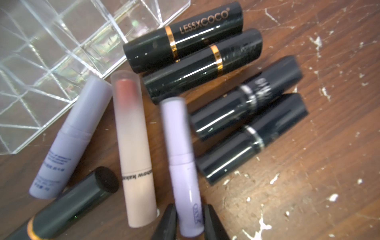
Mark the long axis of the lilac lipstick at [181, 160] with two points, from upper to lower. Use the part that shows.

[172, 97] and [193, 237]

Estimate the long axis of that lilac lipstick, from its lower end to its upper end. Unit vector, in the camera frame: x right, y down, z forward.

x=-0.17, y=-0.98, z=0.13

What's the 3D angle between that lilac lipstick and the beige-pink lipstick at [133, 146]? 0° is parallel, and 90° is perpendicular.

1°.

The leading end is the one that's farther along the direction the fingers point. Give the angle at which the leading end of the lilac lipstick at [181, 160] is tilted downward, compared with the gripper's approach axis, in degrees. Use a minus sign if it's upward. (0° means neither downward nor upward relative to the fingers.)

-60

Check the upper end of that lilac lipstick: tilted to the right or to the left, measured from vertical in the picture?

Left.

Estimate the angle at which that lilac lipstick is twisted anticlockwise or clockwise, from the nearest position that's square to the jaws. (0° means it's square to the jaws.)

Anticlockwise by 11°.

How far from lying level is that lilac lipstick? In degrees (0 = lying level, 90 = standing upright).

0°.

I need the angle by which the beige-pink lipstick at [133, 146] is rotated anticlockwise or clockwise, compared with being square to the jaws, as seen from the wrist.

Anticlockwise by 11°.

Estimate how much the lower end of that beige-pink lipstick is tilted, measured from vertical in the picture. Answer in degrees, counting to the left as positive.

-8

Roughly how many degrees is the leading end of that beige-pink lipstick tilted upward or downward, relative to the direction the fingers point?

Up by 59°.

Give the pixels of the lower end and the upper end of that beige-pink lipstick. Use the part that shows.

[144, 226] and [122, 70]

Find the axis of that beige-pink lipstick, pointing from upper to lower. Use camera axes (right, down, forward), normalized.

x=0.17, y=0.98, z=-0.14

